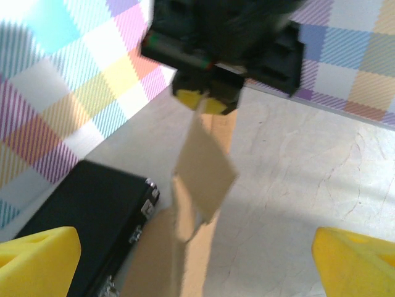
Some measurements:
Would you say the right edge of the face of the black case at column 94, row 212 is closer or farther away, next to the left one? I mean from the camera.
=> Closer
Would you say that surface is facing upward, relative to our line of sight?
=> Yes
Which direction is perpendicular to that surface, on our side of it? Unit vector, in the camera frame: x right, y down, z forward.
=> [-0.16, -0.63, -0.76]
